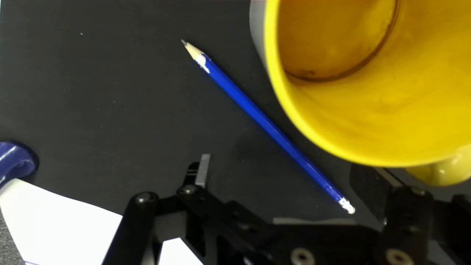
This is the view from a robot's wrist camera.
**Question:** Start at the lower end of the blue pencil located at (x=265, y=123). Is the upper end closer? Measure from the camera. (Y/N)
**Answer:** Y

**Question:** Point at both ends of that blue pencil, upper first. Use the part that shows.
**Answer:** (x=182, y=39) and (x=354, y=212)

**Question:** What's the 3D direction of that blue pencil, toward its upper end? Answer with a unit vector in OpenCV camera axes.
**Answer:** (-0.69, -0.65, -0.32)

